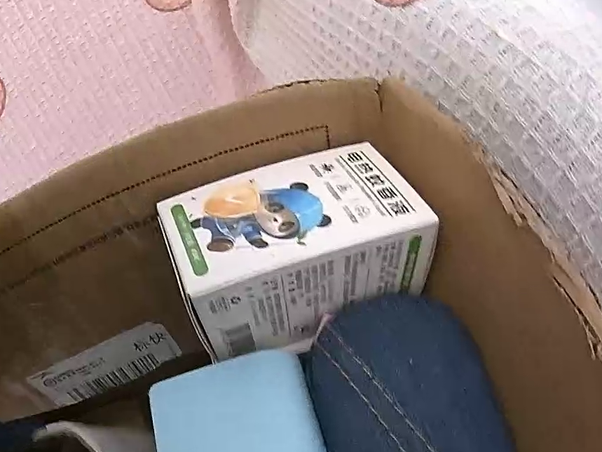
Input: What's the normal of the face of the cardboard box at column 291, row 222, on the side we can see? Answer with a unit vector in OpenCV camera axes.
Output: (-0.04, -0.68, -0.73)
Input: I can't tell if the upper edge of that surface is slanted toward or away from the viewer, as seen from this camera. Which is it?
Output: Away
